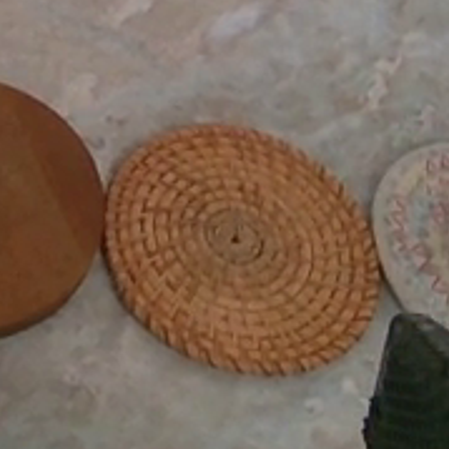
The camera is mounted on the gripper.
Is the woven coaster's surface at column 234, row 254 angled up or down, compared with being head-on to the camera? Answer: Up
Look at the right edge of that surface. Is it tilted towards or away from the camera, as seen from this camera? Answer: Away from the camera
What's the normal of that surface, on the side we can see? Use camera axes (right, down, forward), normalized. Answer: x=0.28, y=-0.50, z=-0.82
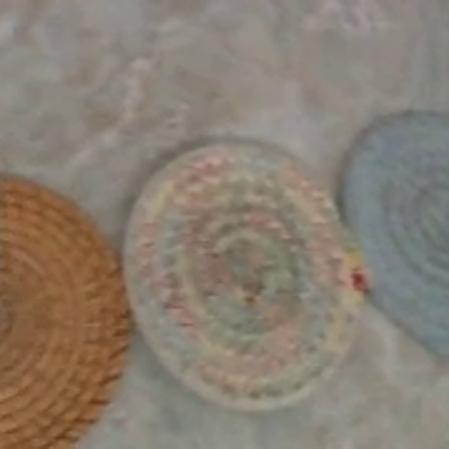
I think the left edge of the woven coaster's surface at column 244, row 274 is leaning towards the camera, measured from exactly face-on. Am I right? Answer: Yes
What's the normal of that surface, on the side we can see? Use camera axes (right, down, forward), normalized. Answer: x=0.31, y=-0.33, z=-0.89
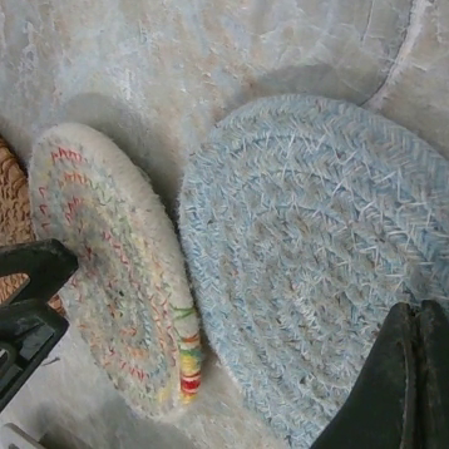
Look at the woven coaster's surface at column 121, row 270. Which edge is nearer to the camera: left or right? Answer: The right edge
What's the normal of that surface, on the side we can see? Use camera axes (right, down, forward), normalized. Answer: x=-0.80, y=0.34, z=-0.50
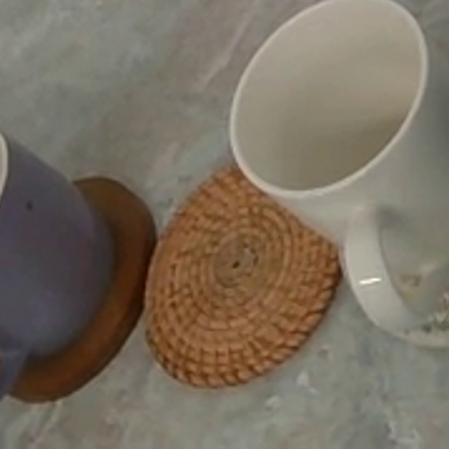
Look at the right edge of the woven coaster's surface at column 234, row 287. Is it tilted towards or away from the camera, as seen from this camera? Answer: Towards the camera
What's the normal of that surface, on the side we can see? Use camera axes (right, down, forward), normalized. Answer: x=-0.56, y=-0.42, z=-0.71
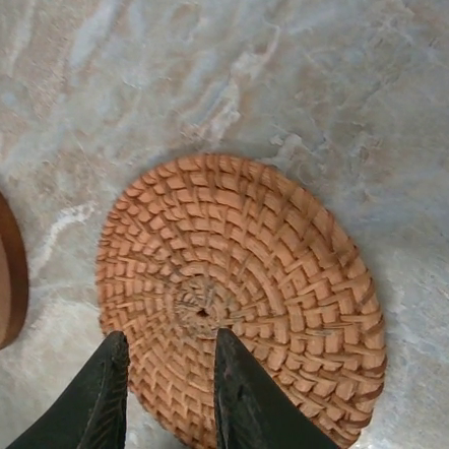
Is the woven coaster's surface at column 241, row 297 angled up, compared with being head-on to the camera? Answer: No
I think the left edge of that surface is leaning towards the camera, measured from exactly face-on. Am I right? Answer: No
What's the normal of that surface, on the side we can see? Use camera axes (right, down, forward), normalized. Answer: x=-0.48, y=0.15, z=-0.87
